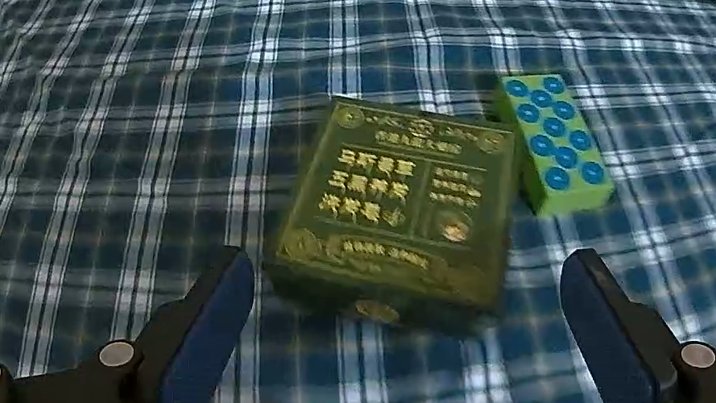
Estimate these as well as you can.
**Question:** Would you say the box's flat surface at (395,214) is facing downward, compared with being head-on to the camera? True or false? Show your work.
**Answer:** Normal (right, down, forward): [-0.06, -0.53, -0.85]
Result: false

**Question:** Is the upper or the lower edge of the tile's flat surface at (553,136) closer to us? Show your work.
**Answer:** Normal (right, down, forward): [-0.01, -0.52, -0.85]
Result: the lower edge

